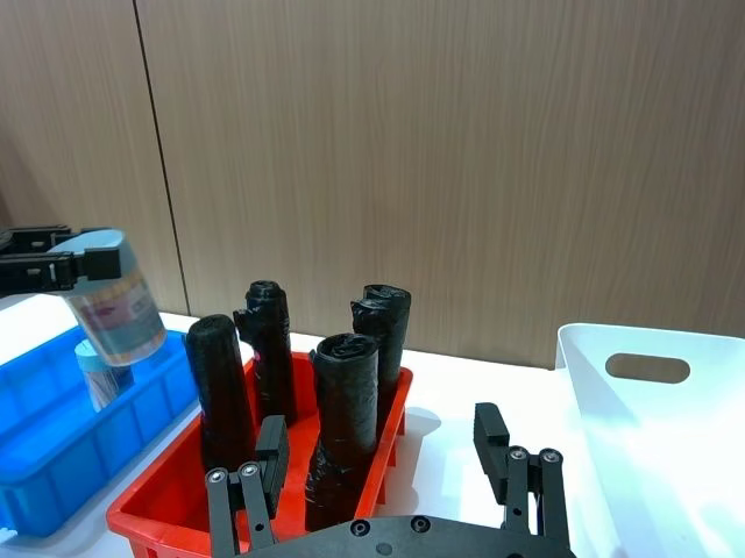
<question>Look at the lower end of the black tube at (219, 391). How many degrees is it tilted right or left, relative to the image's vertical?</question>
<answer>right by 11 degrees</answer>
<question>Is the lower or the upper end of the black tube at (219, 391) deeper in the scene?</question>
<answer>lower</answer>
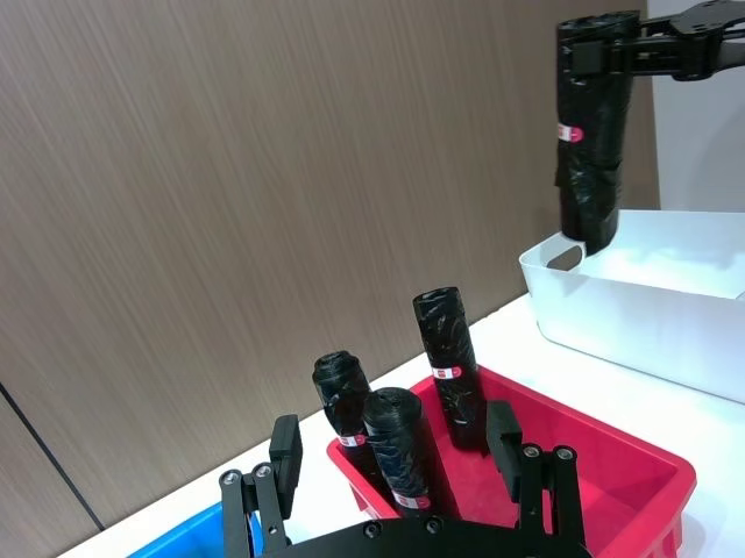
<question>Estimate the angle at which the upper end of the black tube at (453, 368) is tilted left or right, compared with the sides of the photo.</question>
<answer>left by 12 degrees</answer>
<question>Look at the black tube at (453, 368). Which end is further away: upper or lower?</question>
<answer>lower</answer>
